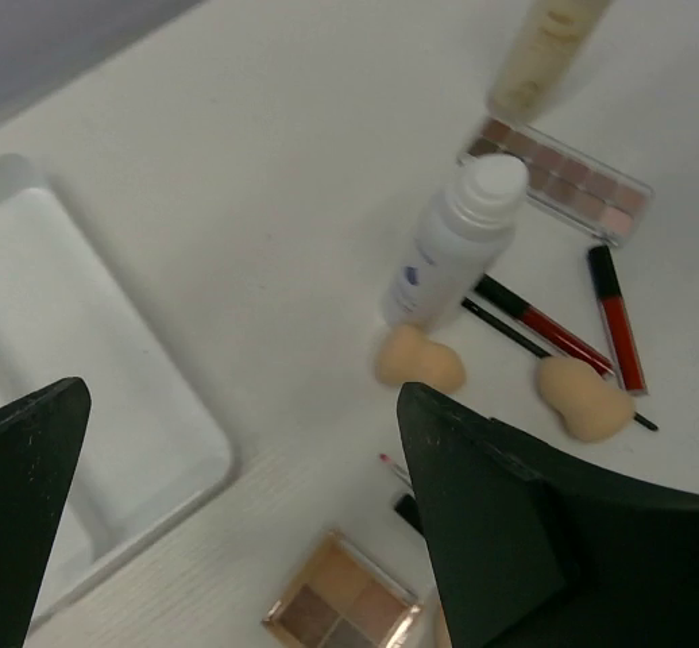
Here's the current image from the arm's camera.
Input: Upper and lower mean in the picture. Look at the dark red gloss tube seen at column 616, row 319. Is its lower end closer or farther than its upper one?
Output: Closer
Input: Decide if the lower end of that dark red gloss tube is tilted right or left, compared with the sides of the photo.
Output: Right
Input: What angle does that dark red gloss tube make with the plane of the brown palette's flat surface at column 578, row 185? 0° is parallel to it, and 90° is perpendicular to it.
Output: 0 deg
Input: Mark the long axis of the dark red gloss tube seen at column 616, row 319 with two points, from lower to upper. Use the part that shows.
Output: column 636, row 394 and column 596, row 247
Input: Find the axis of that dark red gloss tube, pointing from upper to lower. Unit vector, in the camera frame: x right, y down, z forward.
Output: (0.11, 0.95, -0.31)
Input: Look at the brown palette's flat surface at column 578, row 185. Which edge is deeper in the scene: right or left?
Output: Right
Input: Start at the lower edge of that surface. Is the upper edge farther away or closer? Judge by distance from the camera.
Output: Farther away
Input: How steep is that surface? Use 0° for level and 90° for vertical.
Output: 1 deg
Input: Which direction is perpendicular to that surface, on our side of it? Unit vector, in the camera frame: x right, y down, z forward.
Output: (0.13, -0.32, -0.94)
